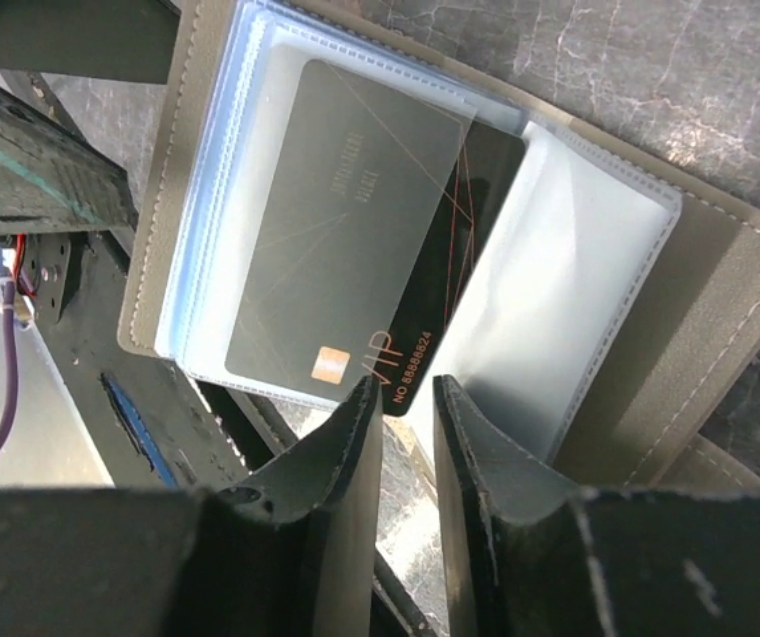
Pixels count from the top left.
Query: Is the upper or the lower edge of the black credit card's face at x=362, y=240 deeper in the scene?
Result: lower
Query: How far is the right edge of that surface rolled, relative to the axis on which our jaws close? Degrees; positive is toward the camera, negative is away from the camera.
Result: -2
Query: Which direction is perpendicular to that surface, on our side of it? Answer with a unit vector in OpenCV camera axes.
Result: x=-0.02, y=0.43, z=-0.90
